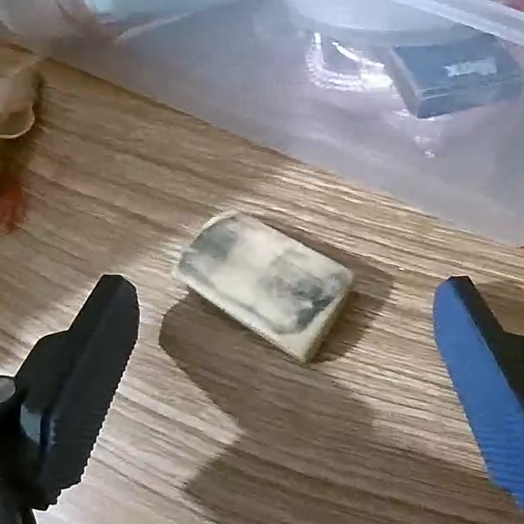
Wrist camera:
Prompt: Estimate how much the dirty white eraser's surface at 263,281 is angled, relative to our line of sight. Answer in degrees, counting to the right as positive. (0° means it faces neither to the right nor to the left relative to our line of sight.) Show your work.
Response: Normal (right, down, forward): (-0.16, -0.35, -0.92)
Result: -10

